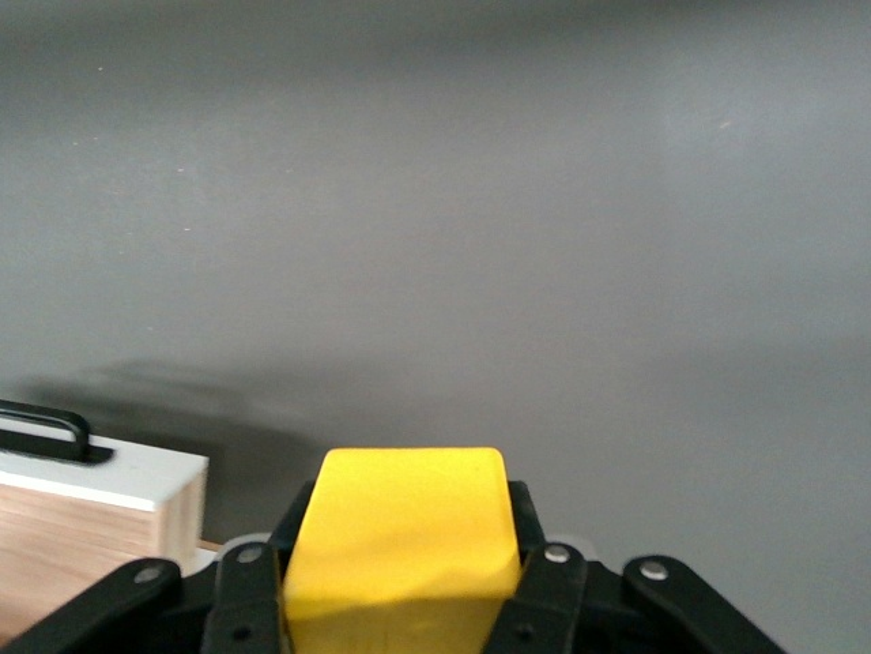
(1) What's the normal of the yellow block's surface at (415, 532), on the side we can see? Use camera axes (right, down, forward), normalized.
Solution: [-0.04, -0.92, -0.39]
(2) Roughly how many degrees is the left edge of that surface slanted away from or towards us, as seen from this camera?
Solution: away from us by 5°
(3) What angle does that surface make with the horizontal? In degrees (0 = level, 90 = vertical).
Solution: 80°
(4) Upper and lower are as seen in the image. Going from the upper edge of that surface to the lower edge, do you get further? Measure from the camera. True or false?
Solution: false
